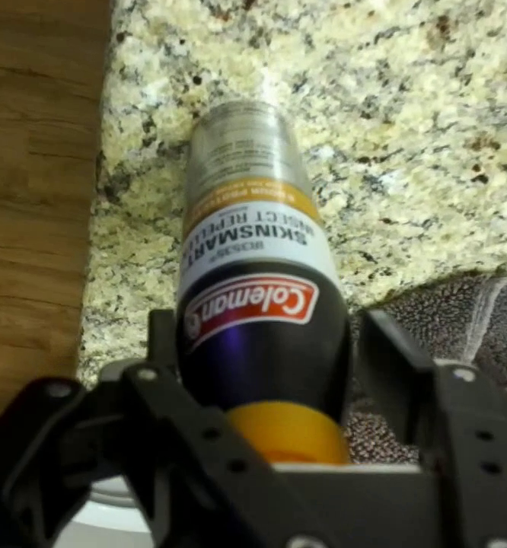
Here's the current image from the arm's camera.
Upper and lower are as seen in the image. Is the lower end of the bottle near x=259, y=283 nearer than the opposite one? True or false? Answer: true
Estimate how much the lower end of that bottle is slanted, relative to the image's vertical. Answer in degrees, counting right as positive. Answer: 9
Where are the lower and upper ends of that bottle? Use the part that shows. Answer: x=289, y=469 and x=230, y=102
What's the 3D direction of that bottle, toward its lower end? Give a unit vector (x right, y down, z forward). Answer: (0.10, 0.69, -0.72)
